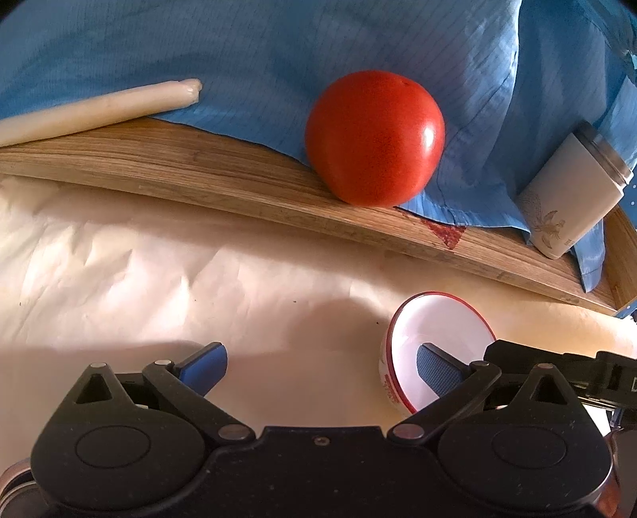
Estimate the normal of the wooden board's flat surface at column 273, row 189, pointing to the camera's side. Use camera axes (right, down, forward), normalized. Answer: [0.26, -0.50, -0.82]
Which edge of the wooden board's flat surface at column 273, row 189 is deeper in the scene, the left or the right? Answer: the right edge
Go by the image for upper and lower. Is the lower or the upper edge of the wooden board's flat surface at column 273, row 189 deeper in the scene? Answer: the upper edge
